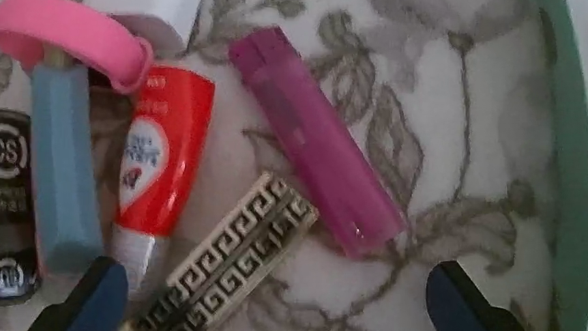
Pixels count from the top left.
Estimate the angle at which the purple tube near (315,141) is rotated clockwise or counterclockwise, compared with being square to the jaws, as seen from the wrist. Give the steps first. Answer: Ends: upper (250,30); lower (379,253)
Axis, lower to upper (right, down, forward): [-0.47, -0.85, 0.25]
Fingers: [-0.05, -0.30, 0.95]
Result: 32 degrees CCW
